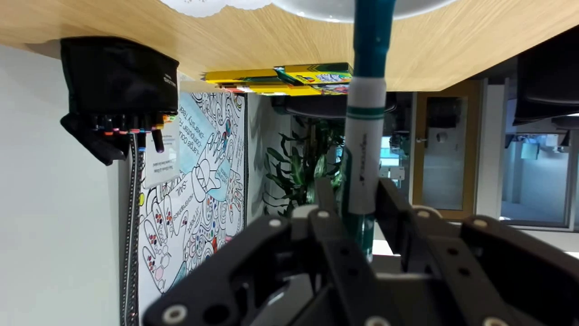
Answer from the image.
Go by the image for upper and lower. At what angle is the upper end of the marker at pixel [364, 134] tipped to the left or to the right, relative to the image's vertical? right by 5 degrees
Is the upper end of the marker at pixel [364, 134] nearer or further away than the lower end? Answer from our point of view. nearer
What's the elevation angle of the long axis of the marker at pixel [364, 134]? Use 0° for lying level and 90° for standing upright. 82 degrees
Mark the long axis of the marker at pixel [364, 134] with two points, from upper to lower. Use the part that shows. [375, 0] and [354, 258]
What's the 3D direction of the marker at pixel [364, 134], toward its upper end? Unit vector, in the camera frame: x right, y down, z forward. [0.02, -0.97, -0.24]
